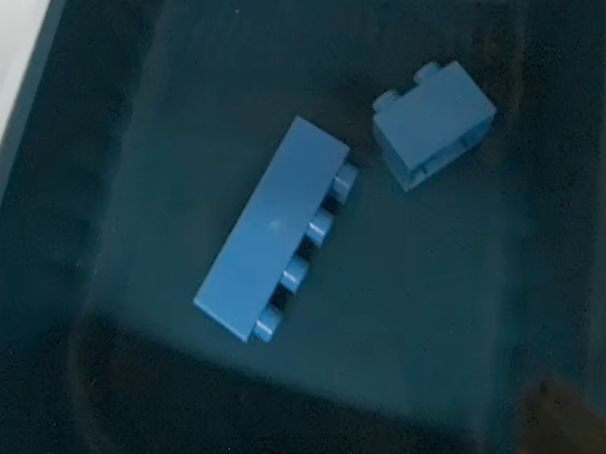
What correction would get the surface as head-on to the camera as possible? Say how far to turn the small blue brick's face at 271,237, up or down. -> turn it 5 degrees down
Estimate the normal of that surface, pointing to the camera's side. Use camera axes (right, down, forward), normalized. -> (-0.03, -0.11, -0.99)
